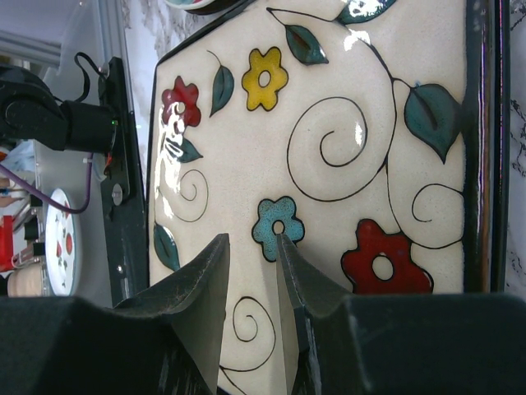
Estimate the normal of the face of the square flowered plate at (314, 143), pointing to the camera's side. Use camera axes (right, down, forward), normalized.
(-0.72, 0.00, -0.69)
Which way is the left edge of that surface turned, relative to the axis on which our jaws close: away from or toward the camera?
away
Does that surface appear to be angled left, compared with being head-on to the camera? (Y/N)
Y
